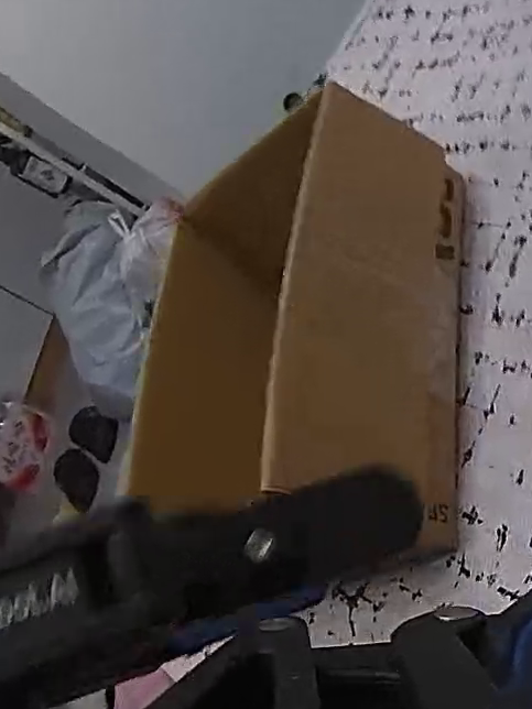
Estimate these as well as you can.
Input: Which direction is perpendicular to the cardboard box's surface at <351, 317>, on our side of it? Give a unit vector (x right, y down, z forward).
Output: (0.48, -0.33, -0.81)
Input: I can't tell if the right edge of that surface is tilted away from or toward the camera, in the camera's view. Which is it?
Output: Away
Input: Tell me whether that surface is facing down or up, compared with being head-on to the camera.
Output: Up
